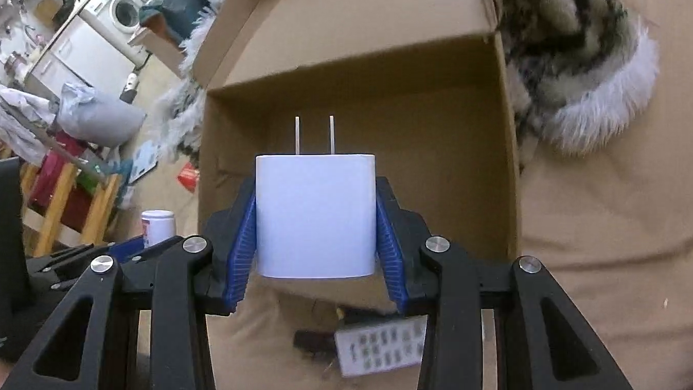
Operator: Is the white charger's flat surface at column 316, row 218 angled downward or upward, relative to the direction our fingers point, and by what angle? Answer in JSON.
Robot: {"direction": "up", "degrees": 31}
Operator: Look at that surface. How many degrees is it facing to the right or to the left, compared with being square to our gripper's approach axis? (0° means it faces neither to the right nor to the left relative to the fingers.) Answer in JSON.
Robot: {"direction": "left", "degrees": 3}
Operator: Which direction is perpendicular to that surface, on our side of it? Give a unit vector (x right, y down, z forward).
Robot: x=0.05, y=0.00, z=-1.00
